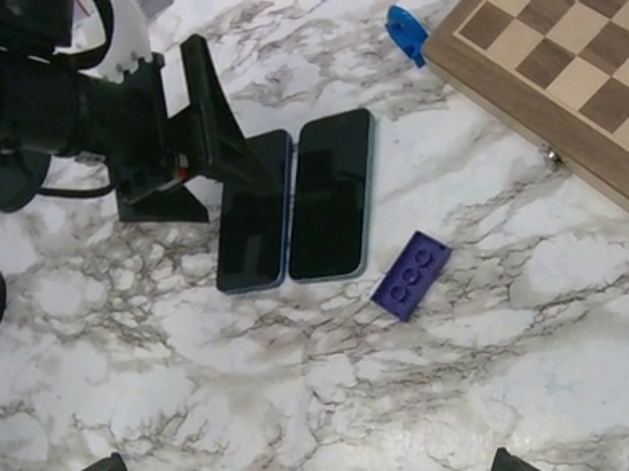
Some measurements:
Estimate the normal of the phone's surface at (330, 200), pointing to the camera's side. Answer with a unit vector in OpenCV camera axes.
[-0.50, -0.37, -0.78]
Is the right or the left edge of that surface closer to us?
The right edge
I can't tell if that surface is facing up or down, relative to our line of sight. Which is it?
Up
